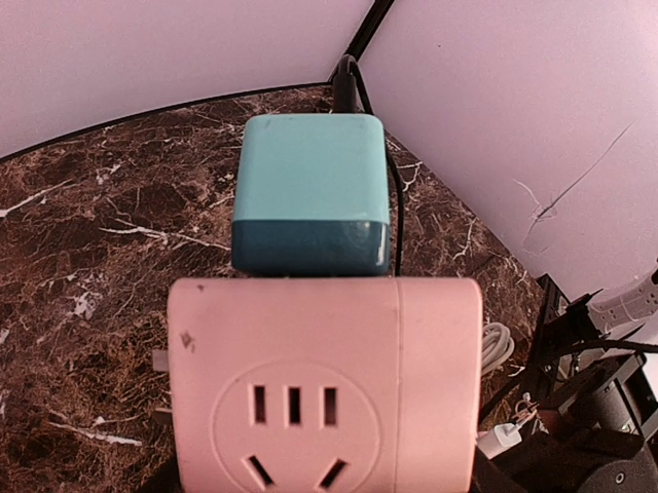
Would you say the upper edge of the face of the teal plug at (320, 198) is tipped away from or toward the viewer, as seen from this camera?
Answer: Away.
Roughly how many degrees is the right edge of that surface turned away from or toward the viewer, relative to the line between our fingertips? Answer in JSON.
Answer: {"direction": "toward", "degrees": 2}
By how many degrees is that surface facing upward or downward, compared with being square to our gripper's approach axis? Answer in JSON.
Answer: {"direction": "up", "degrees": 38}
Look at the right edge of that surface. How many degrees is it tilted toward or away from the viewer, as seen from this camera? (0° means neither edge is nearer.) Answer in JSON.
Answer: {"direction": "toward", "degrees": 4}
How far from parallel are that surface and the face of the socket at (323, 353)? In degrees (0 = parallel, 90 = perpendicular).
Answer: 7°.
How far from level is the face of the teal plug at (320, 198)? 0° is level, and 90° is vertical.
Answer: 37°.
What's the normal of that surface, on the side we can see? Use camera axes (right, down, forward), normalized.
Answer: (-0.04, -0.25, -0.97)
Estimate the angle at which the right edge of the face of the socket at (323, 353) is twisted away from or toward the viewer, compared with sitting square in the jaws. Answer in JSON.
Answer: {"direction": "away", "degrees": 1}
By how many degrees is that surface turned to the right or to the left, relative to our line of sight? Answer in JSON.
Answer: {"direction": "right", "degrees": 1}
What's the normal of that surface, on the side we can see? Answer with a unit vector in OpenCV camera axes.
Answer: (0.03, -0.15, -0.99)
